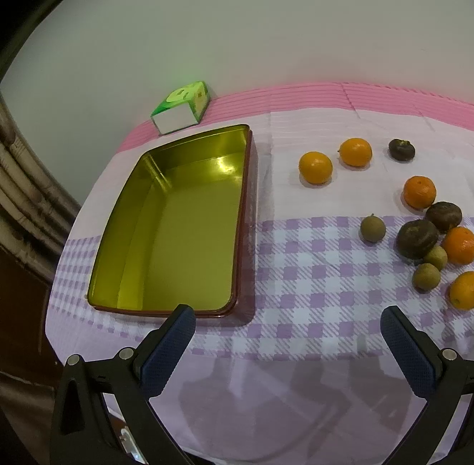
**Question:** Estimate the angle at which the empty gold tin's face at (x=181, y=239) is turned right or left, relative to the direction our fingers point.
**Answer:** 9 degrees left.

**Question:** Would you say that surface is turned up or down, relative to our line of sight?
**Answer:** Up.

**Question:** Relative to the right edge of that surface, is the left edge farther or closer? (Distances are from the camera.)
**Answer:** Farther.

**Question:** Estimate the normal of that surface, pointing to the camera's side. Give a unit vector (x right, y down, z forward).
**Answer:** x=-0.29, y=-0.52, z=-0.80

